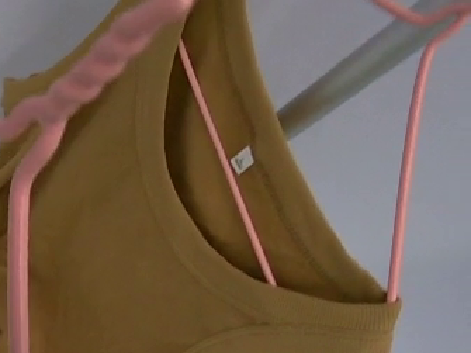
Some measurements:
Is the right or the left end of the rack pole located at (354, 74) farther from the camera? Left.
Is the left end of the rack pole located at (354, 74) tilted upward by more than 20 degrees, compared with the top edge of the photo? No.
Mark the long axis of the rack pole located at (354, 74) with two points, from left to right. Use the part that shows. (280, 125) and (445, 10)
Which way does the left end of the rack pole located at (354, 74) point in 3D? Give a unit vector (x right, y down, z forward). (-0.68, 0.43, 0.60)
